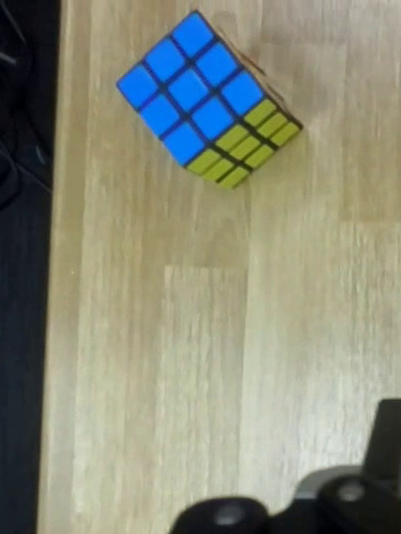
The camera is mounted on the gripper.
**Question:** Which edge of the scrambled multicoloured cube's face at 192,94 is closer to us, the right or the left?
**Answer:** Right.

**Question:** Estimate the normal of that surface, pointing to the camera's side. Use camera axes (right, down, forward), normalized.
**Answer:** (-0.47, 0.00, -0.88)

